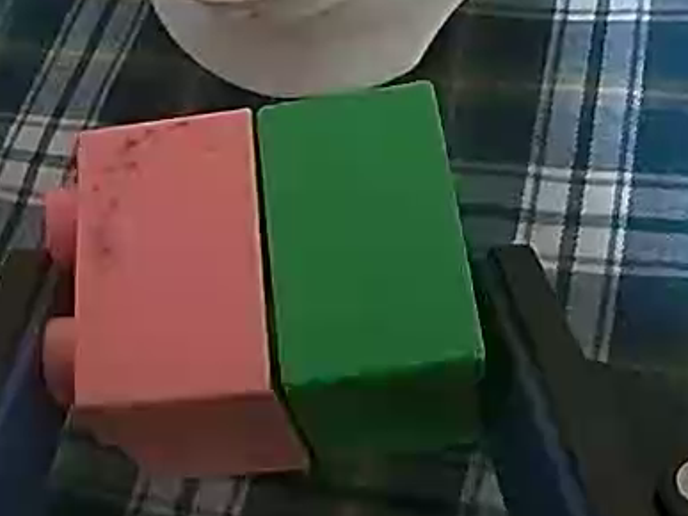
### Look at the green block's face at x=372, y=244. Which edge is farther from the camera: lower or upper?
upper

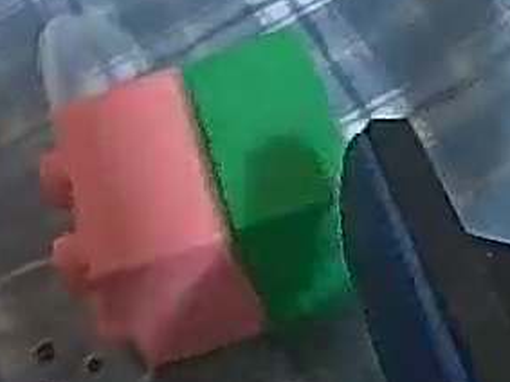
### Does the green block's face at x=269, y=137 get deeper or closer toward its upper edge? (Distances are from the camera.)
deeper

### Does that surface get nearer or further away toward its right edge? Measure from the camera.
nearer

